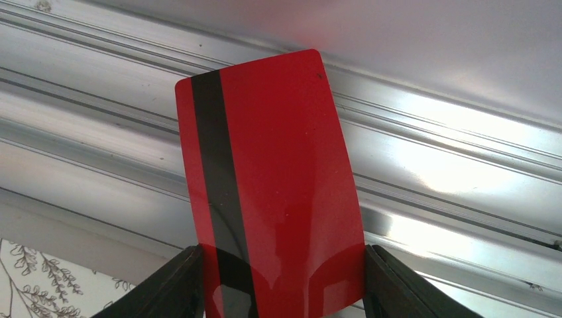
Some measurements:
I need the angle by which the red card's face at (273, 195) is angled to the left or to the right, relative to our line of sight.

4° left

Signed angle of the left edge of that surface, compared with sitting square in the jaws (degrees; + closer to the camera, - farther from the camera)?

0

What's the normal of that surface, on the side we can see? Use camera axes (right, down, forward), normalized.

(-0.04, -0.19, -0.98)

